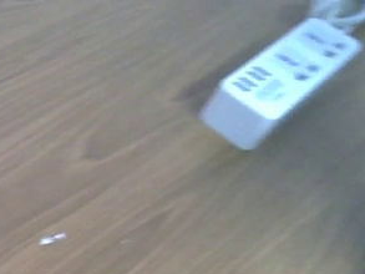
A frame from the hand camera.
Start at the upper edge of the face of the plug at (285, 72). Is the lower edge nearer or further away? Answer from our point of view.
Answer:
nearer
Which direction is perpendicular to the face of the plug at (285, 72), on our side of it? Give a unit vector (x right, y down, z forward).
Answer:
(0.41, -0.70, -0.58)
